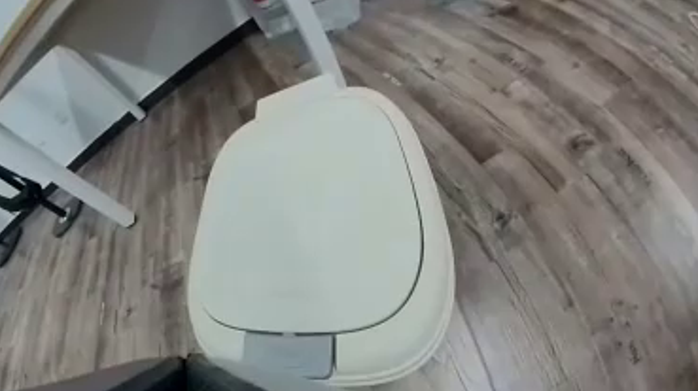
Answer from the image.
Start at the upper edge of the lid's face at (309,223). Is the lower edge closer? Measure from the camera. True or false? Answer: true
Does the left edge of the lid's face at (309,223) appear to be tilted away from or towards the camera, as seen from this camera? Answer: away
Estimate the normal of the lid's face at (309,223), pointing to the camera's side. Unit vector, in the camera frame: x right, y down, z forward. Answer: (-0.20, -0.55, -0.81)
